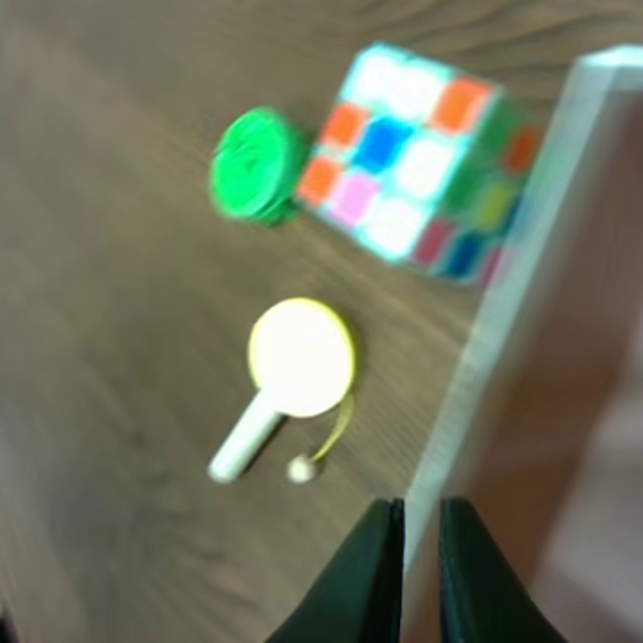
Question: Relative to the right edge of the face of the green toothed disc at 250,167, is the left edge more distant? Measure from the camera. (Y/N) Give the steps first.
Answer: Normal (right, down, forward): (-0.66, -0.06, -0.75)
Result: Y

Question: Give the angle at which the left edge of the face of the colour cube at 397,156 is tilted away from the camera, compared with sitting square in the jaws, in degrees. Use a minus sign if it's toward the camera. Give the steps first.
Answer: Normal (right, down, forward): (-0.68, -0.13, -0.72)
Line between the fingertips: (0.99, 0.01, -0.16)
Result: 34

